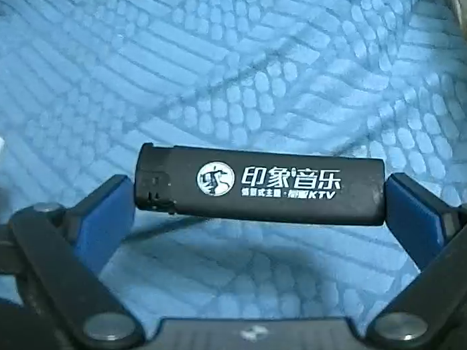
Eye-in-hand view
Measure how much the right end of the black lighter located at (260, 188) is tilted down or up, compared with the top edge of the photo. Down by 4 degrees.
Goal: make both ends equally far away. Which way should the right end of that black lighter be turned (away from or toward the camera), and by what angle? Turn it away from the camera by 1 degree.
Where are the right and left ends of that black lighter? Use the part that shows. (386, 194) and (134, 177)
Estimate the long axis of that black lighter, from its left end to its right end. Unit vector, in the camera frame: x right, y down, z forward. [1.00, 0.07, -0.07]
